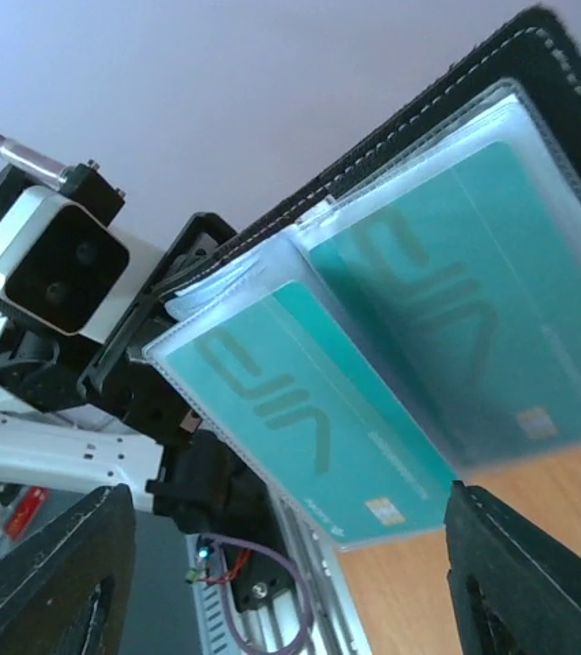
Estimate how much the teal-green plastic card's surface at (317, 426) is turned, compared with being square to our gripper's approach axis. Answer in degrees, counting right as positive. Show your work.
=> Normal (right, down, forward): (-0.29, 0.53, -0.80)
Fingers: (0.00, -0.44, 0.90)
Result: -17
